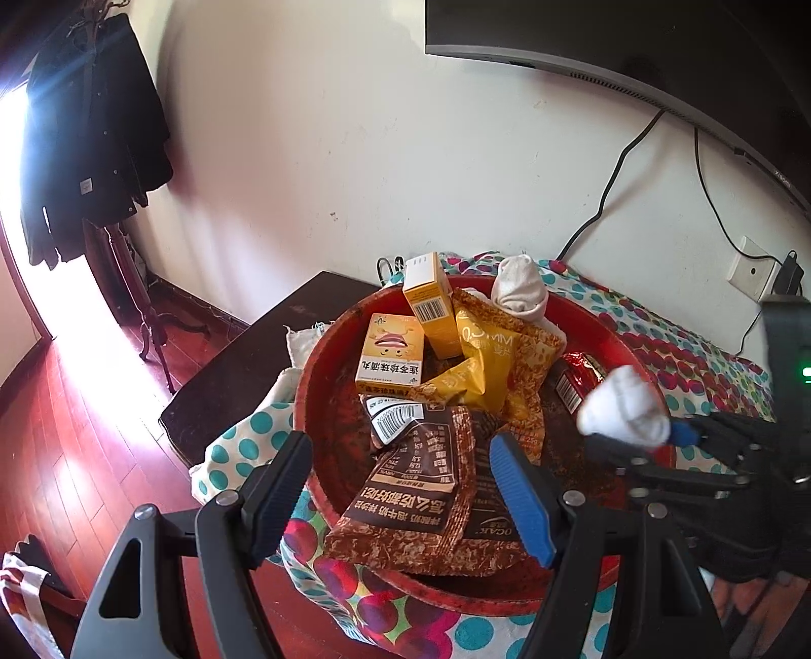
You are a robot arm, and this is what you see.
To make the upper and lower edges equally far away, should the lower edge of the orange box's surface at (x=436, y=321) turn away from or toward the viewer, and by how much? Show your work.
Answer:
Normal (right, down, forward): [-0.07, 0.64, -0.77]
Result: Turn it toward the viewer by 38 degrees
